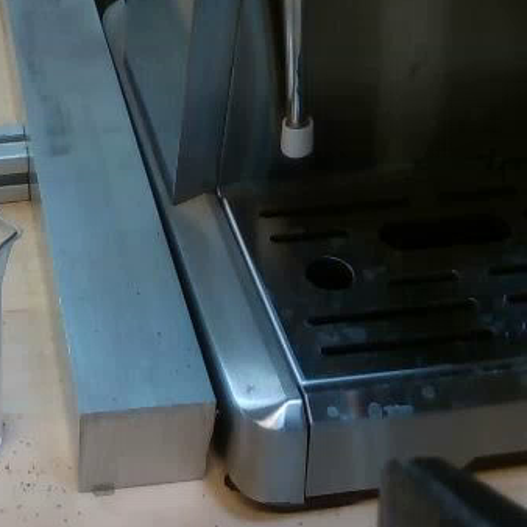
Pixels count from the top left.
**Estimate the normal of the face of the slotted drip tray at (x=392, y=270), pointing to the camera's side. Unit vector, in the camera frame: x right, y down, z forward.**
x=0.15, y=-0.72, z=-0.68

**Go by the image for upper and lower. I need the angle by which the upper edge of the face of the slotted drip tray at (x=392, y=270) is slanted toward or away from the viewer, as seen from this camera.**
47° away from the viewer

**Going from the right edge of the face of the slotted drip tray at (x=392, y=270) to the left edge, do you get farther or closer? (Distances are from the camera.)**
closer

